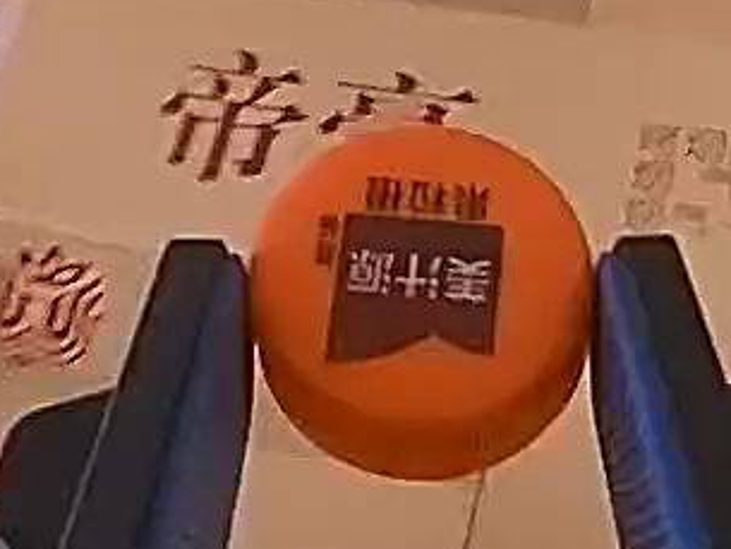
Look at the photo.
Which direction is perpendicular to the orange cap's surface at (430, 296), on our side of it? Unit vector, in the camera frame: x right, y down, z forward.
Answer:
x=-0.10, y=-0.29, z=-0.95
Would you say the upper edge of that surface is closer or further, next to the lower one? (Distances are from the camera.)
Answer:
Further
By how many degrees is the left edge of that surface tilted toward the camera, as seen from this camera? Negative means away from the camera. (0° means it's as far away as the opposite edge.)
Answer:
-4
